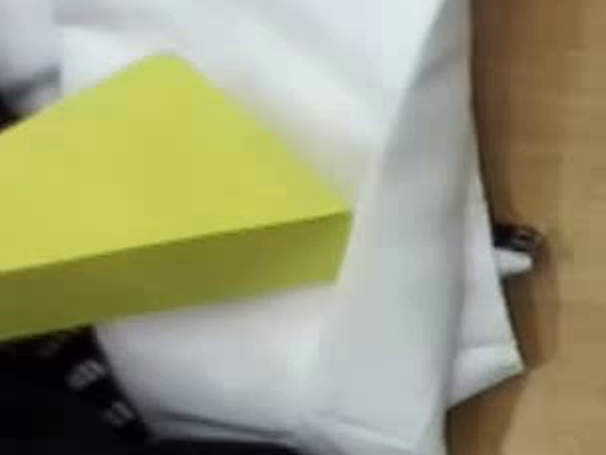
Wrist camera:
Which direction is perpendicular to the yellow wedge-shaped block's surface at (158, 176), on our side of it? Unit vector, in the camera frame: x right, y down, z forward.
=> (-0.17, -0.61, -0.78)
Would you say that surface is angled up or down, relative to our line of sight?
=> up
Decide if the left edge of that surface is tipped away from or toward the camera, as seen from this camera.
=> away from the camera
